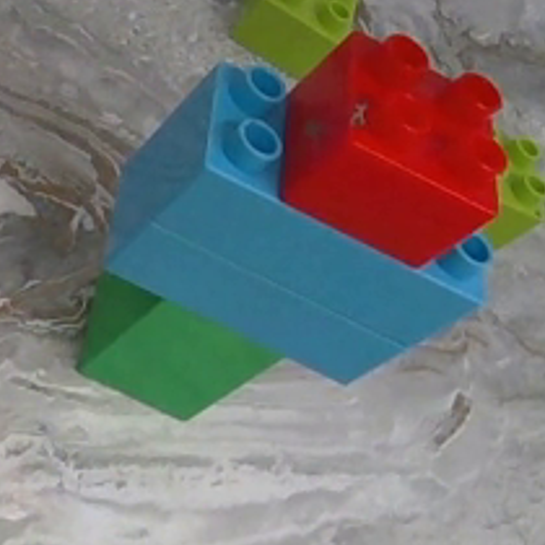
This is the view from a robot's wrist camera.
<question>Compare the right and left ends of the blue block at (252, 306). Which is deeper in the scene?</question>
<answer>The right end.</answer>
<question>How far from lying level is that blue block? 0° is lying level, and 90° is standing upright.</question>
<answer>6°.</answer>
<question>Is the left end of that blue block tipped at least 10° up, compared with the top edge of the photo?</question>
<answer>Yes.</answer>
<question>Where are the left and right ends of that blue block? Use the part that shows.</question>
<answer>(123, 244) and (391, 374)</answer>
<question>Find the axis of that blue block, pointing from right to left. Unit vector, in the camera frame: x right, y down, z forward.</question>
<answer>x=-0.85, y=-0.44, z=-0.29</answer>
